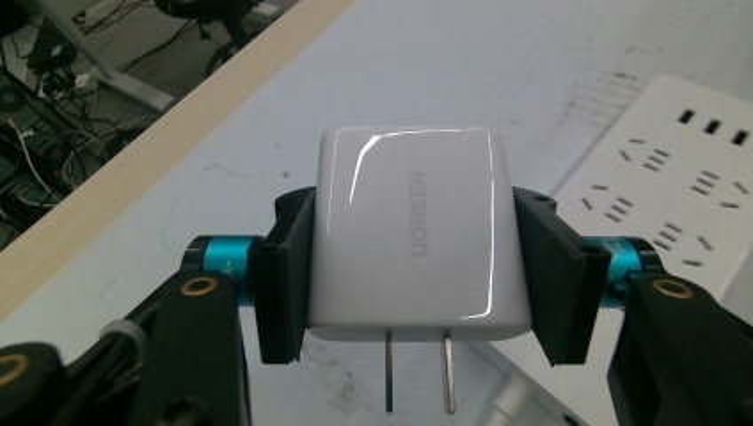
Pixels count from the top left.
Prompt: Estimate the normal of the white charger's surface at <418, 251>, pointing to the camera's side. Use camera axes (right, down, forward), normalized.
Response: x=-0.06, y=-0.37, z=-0.93

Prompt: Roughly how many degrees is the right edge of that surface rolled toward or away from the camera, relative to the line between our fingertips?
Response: 3 degrees toward

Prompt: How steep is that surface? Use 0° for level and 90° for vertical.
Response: 11 degrees

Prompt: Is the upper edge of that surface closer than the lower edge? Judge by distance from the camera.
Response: Nope

